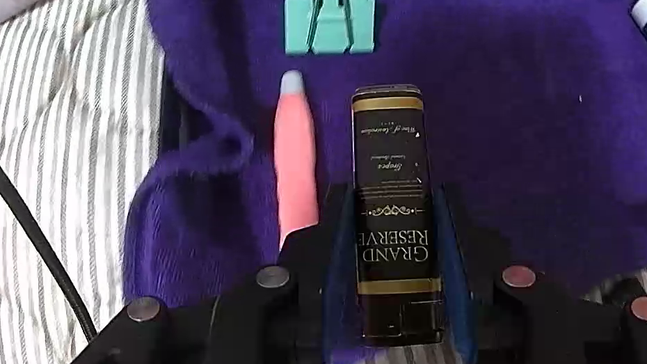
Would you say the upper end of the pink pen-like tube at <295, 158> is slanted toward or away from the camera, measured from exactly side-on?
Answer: Away from the camera.
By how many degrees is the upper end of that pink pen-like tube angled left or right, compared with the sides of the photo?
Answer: 2° left.
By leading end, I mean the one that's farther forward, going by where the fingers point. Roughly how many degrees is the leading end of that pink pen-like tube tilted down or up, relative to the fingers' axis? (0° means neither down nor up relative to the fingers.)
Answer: 46° up.
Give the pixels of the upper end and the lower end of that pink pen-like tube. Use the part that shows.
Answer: <293, 70> and <299, 245>
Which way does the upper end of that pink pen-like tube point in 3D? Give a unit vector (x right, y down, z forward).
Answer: (-0.05, -0.96, 0.29)
